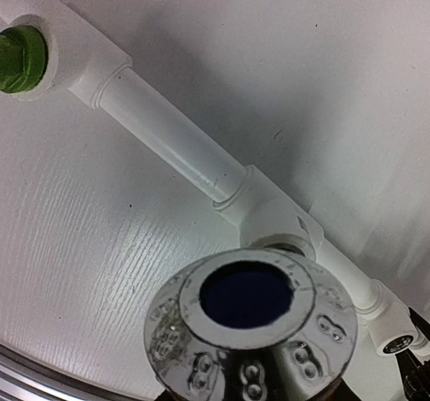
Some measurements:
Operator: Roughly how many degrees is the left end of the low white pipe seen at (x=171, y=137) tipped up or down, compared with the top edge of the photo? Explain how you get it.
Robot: Ends: left (x=107, y=83); right (x=236, y=191)
Result: 40° up.
